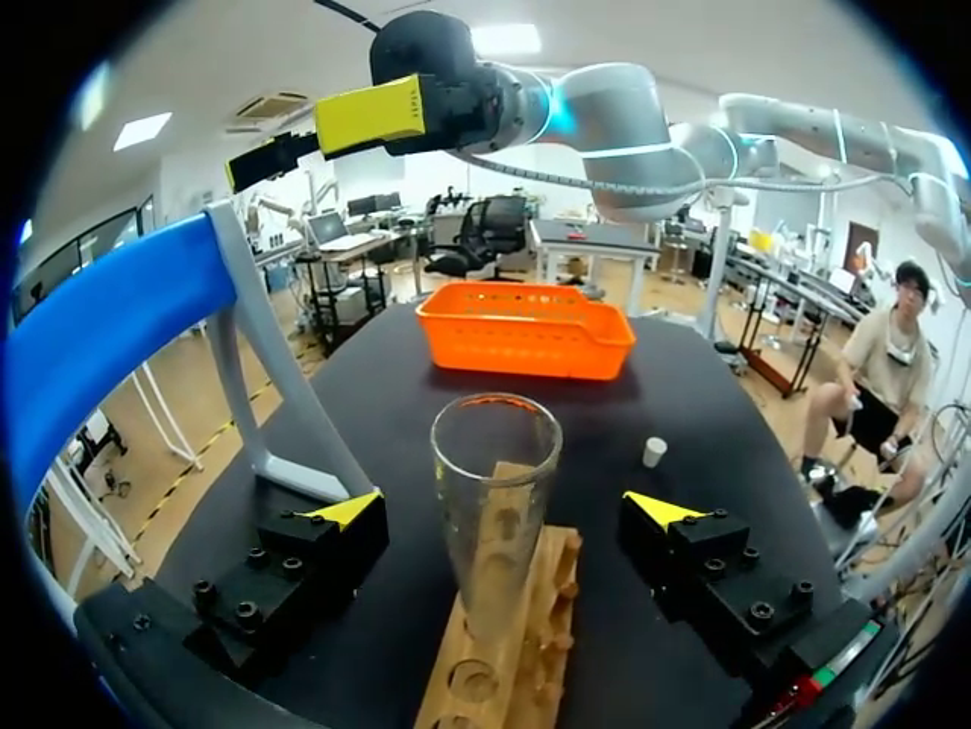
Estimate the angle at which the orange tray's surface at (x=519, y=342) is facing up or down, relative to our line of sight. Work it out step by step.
Normal (right, down, forward): [-0.19, 0.64, -0.75]
Result: 36° down
